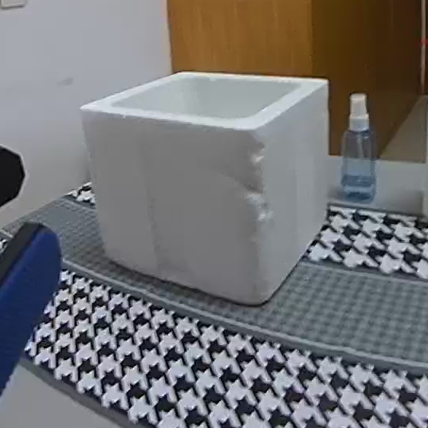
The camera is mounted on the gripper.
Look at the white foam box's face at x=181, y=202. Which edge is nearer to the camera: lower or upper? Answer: the upper edge
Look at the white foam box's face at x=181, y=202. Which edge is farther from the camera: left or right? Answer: the left edge
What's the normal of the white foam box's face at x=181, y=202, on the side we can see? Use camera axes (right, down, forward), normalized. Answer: [-0.50, 0.43, -0.75]
